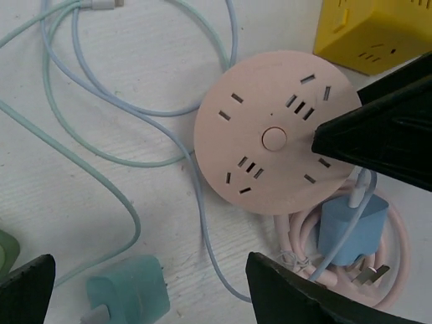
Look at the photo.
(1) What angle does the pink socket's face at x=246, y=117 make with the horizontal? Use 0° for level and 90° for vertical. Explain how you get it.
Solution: Normal (right, down, forward): x=-0.18, y=0.12, z=-0.98
Up: x=0.34, y=-0.11, z=-0.93
Result: 33°
